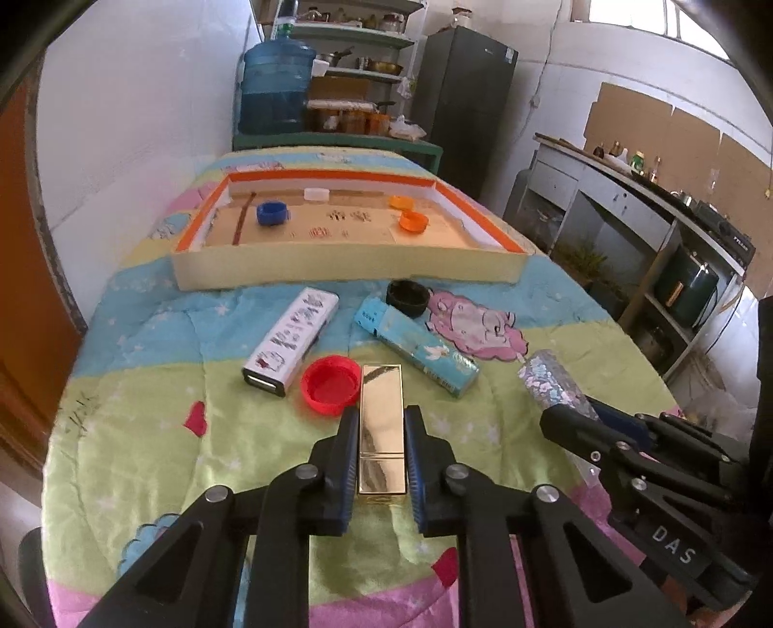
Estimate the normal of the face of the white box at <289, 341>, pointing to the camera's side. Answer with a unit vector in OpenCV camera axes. x=0.17, y=-0.76, z=-0.62
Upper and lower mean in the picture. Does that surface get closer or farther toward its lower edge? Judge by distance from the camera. closer
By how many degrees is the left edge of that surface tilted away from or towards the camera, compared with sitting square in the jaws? 9° towards the camera
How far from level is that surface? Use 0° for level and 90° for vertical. 1°
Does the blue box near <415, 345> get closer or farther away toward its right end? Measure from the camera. closer
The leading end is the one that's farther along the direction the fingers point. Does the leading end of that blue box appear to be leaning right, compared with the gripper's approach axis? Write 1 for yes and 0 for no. 0
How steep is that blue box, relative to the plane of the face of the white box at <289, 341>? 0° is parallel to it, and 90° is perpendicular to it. 1°
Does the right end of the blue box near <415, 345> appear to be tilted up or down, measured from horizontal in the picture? down
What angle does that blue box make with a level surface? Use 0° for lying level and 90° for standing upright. 2°
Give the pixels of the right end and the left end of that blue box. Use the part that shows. <470, 386> and <361, 304>
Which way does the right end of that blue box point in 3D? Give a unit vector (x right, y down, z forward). x=0.71, y=0.52, z=-0.48
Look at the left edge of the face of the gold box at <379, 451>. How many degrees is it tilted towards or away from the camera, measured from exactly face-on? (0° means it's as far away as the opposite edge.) 4° away from the camera
